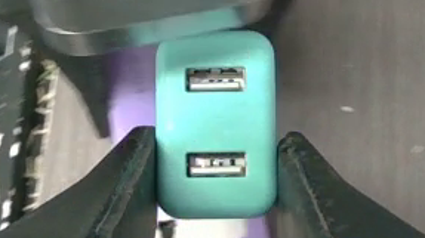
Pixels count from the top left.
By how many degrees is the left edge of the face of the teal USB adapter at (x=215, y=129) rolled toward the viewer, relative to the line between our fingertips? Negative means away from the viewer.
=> -1
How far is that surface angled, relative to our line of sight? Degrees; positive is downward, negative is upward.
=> -2
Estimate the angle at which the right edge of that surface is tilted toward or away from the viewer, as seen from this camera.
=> 1° toward the viewer
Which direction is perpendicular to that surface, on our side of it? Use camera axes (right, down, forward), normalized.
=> (-0.03, -0.05, -1.00)
